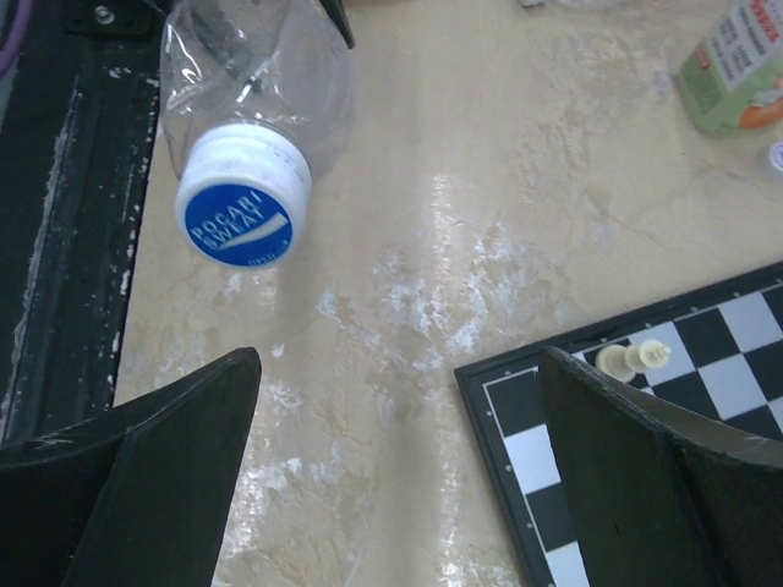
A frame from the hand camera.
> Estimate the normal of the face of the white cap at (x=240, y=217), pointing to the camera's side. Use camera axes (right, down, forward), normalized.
(0.12, 0.65, -0.75)
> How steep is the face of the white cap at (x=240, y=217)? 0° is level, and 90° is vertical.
56 degrees.
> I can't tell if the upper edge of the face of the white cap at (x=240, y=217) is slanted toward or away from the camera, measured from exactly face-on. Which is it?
Toward.
